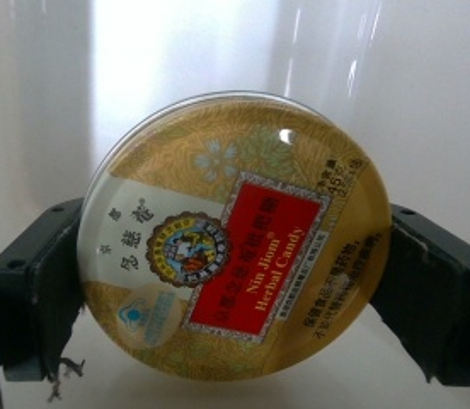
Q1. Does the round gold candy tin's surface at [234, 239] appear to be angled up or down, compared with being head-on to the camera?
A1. Down

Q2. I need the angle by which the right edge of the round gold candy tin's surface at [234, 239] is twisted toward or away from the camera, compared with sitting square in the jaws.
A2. Away by 3 degrees

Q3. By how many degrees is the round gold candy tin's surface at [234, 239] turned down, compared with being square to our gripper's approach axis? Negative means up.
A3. 3

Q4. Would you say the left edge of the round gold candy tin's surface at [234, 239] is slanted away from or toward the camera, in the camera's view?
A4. Toward

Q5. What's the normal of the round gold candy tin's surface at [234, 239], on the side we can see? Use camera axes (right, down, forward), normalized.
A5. x=0.18, y=0.35, z=-0.92

